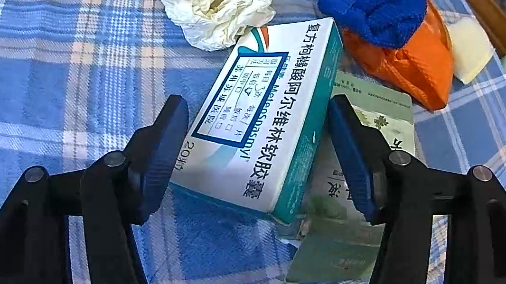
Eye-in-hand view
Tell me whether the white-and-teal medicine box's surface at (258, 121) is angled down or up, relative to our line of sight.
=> up
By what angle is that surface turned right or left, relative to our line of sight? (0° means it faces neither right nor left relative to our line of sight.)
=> left by 29 degrees
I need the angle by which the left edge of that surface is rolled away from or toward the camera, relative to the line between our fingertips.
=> away by 25 degrees
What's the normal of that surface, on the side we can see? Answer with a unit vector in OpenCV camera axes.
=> (-0.43, -0.44, -0.79)
